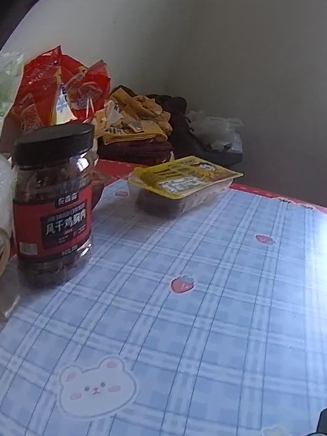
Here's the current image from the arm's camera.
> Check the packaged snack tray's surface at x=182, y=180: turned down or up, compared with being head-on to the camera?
Up
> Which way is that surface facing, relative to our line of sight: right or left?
Right
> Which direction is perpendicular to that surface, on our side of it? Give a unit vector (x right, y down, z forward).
x=0.10, y=-0.90, z=-0.42
